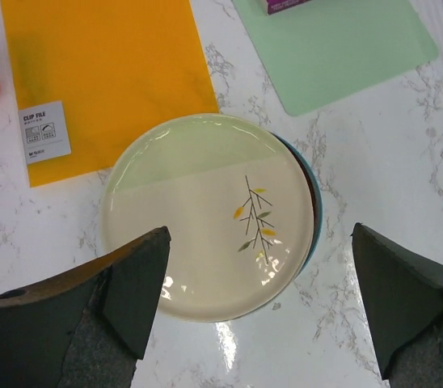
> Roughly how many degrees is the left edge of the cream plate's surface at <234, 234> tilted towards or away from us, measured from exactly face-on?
3 degrees away
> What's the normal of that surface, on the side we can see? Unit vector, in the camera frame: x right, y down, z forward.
(-0.08, -0.25, -0.97)
